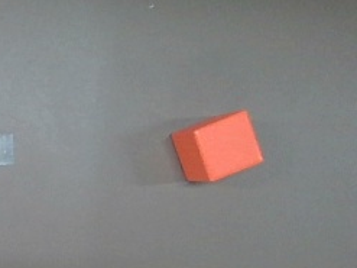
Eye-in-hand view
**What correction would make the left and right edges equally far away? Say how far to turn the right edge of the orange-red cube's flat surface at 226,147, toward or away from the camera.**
Turn it 26° toward the camera

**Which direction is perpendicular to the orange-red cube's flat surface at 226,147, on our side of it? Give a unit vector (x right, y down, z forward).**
[0.37, -0.01, -0.93]

